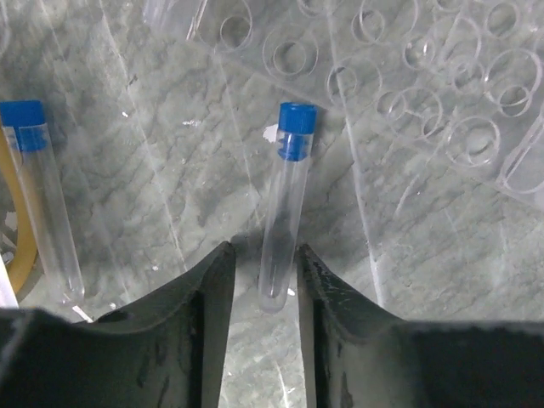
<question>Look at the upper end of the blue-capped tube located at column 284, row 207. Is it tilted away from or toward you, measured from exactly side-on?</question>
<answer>Toward.</answer>
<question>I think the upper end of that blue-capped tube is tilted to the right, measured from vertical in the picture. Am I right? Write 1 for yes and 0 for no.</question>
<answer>1</answer>
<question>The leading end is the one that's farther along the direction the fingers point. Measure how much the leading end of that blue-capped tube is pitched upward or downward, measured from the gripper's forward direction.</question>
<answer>62 deg up.</answer>
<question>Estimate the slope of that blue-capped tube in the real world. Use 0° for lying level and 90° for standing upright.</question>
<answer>3 deg.</answer>
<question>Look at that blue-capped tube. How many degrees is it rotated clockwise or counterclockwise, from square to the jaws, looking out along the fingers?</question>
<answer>7 deg CW.</answer>
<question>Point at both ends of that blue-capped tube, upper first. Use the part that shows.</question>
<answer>column 299, row 103 and column 269, row 312</answer>
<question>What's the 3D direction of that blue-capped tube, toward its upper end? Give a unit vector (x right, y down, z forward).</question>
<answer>[0.11, -0.91, -0.39]</answer>
